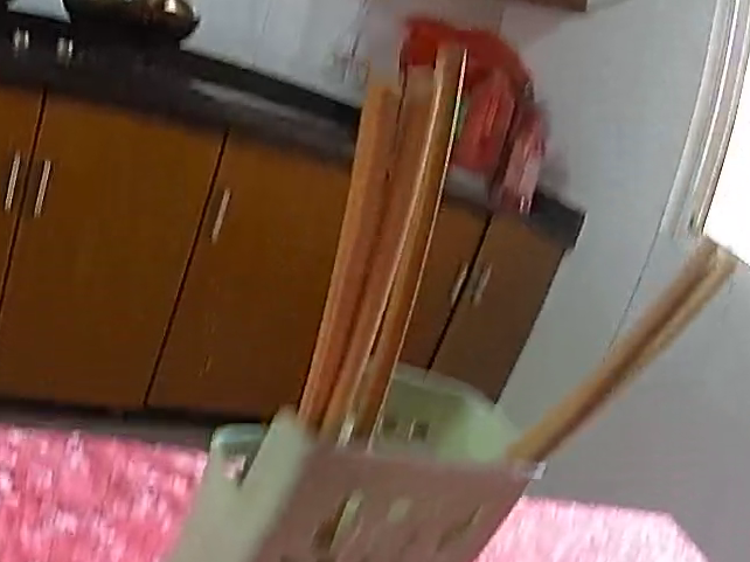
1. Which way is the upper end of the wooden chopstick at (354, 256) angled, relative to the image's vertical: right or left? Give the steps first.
Ends: upper (390, 84); lower (306, 427)
Result: right
